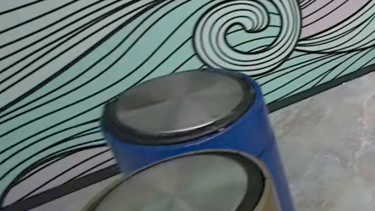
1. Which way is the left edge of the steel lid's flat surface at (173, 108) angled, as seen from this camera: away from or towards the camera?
away
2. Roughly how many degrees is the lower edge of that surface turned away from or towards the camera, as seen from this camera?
towards by 49°
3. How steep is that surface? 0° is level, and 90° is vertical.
6°
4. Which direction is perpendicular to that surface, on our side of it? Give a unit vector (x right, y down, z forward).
x=-0.22, y=-0.74, z=-0.64
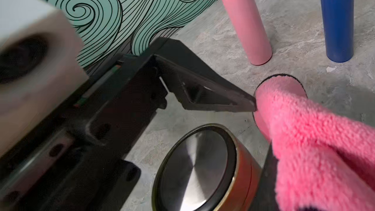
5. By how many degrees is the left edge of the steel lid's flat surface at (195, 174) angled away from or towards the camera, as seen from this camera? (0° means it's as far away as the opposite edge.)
away by 31°
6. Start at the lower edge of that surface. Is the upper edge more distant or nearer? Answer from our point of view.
more distant
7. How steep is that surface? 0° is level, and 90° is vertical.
11°
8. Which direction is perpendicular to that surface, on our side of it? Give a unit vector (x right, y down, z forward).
x=-0.54, y=-0.38, z=-0.75
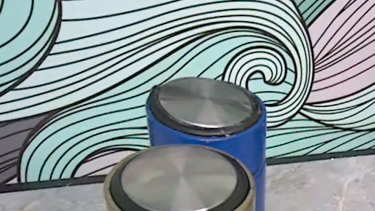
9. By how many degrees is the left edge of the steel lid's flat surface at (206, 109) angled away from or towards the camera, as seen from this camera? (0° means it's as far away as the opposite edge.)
towards by 4°
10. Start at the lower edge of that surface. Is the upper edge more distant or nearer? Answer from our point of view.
more distant
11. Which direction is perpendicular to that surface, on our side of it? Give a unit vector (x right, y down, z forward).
x=0.02, y=-0.80, z=-0.60
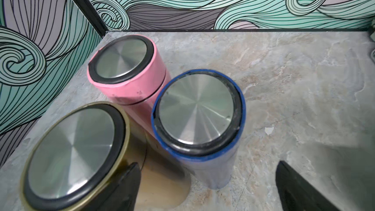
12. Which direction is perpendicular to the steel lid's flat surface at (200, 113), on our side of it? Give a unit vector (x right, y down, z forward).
x=-0.16, y=-0.45, z=-0.88
